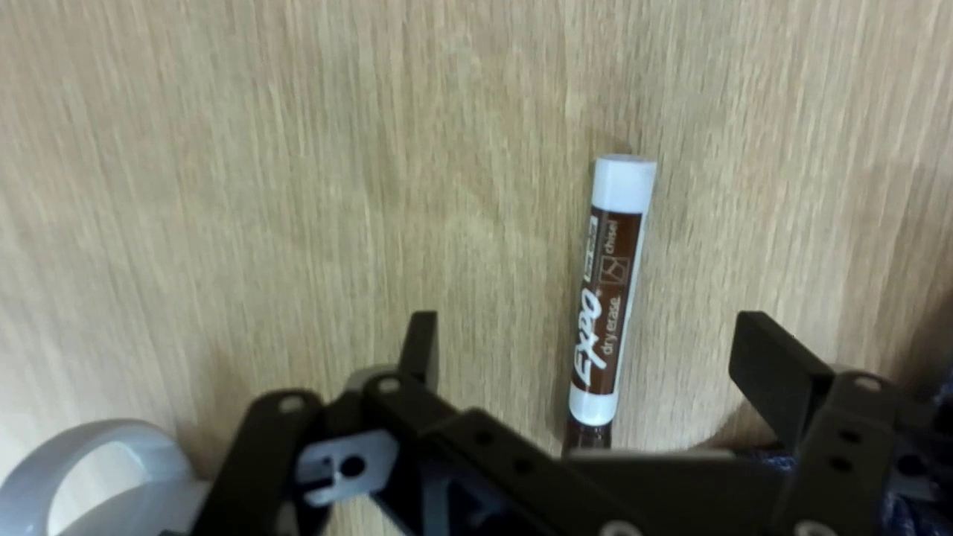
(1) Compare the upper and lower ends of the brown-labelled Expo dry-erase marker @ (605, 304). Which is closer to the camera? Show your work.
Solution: Ends: lower (583, 454); upper (627, 155)
Axis, upper to lower (right, down, forward): x=-0.05, y=0.93, z=0.35
Result: Upper
